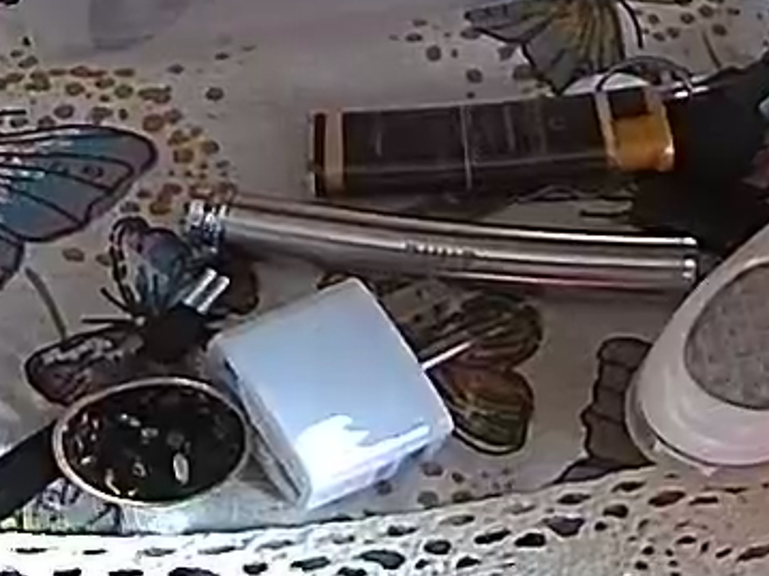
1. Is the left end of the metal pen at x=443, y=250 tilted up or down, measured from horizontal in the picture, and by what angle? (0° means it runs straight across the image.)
Up by 6°
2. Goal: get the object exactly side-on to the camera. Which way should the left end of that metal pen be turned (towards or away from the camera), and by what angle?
Turn it away from the camera by 3°
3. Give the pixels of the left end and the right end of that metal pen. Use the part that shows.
x=188, y=211 and x=700, y=264
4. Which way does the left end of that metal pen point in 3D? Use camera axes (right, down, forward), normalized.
x=-0.99, y=-0.15, z=-0.01
